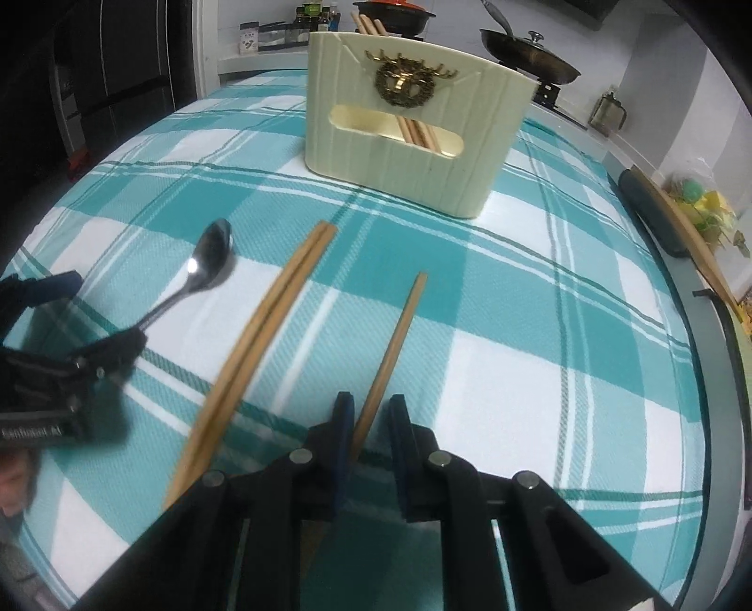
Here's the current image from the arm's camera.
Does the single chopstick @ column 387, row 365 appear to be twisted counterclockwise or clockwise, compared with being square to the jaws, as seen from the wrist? Clockwise
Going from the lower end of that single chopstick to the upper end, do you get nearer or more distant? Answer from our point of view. More distant
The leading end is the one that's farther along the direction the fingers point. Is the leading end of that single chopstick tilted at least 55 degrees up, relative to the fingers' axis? No
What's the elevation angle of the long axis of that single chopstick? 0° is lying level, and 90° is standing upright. 0 degrees
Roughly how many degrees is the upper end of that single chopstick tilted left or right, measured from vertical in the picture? 22 degrees right
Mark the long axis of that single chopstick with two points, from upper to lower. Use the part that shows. column 423, row 271 and column 349, row 458
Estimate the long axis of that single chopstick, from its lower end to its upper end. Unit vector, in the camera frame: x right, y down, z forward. x=0.35, y=-0.74, z=0.57
